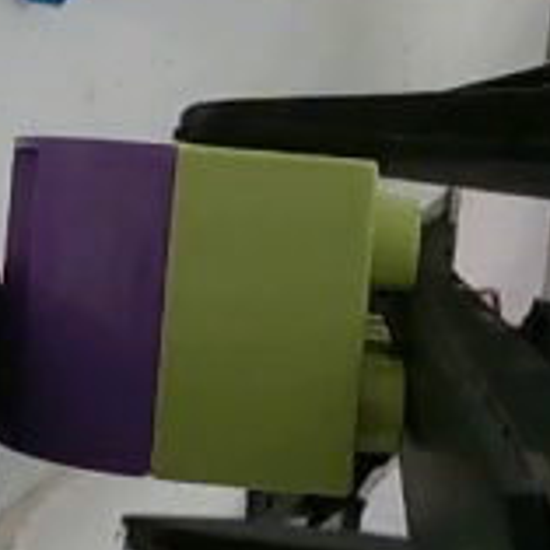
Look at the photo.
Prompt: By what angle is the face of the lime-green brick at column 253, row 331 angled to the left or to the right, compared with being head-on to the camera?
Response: 1° left

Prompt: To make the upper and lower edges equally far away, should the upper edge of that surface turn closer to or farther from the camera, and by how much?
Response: turn it 4° farther from the camera

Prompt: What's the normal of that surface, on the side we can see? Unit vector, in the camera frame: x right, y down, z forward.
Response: [-0.01, 0.04, -1.00]

